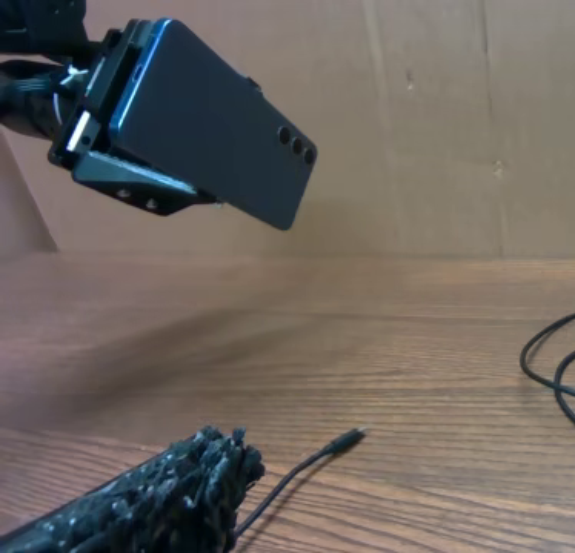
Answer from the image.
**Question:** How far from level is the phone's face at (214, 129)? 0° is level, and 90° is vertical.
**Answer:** 81°

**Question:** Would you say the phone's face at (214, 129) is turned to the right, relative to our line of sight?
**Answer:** yes

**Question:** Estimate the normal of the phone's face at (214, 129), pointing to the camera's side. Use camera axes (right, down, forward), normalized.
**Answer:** [0.77, 0.21, -0.61]

